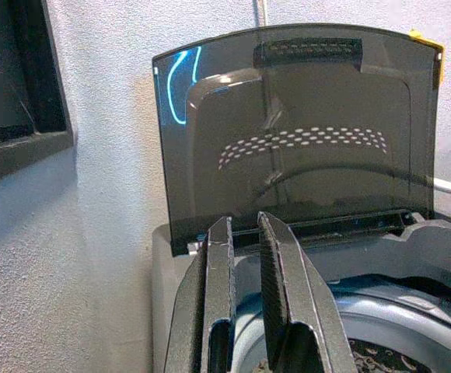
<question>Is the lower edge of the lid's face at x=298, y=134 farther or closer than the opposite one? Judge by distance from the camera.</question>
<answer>farther</answer>
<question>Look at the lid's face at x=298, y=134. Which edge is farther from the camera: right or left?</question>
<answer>right</answer>
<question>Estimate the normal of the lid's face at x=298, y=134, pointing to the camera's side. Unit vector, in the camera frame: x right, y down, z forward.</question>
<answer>x=0.22, y=0.30, z=-0.93</answer>
